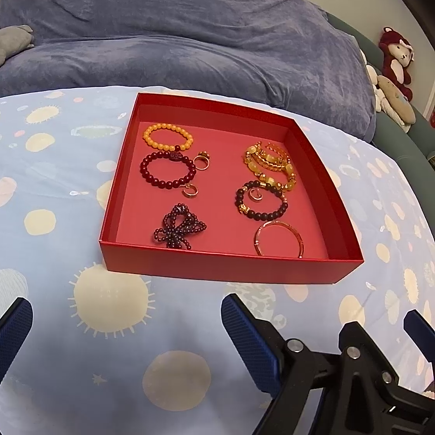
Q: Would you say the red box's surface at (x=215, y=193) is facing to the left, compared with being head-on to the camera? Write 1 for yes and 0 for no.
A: 0
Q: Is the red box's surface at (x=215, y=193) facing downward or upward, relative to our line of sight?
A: Up
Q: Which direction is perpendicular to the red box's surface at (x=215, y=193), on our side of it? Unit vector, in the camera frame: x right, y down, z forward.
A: [0.26, -0.59, -0.76]
